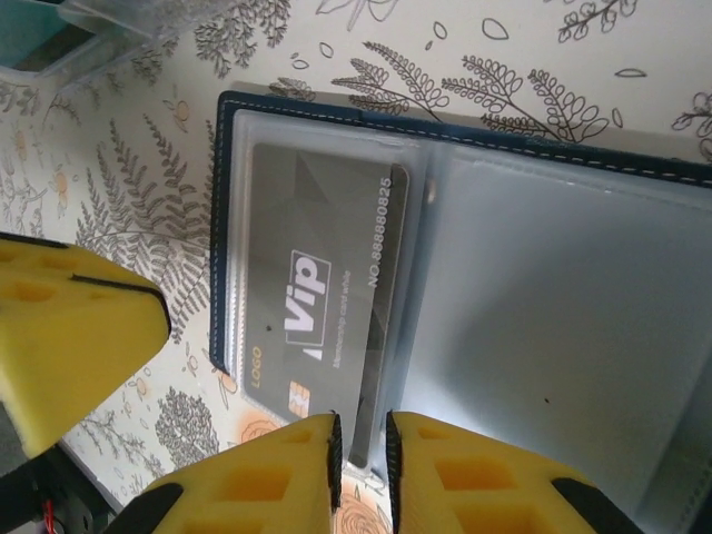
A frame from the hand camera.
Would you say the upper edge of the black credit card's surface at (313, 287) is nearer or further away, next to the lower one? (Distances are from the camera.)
Nearer
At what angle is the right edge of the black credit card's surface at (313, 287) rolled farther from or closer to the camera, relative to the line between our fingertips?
Closer to the camera by 37°
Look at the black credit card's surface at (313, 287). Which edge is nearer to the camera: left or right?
The right edge
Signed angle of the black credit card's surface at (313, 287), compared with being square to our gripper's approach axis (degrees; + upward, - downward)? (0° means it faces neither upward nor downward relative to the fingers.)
13
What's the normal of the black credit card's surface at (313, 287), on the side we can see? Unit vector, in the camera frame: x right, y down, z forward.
(-0.60, 0.18, -0.78)
